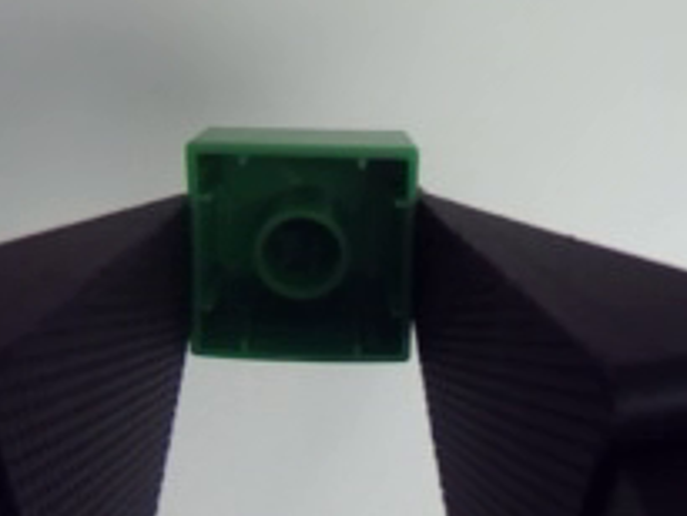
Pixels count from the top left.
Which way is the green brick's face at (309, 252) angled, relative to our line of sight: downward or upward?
down
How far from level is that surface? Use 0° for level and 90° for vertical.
11°
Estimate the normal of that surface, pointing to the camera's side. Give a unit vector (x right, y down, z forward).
(0.02, 0.28, -0.96)
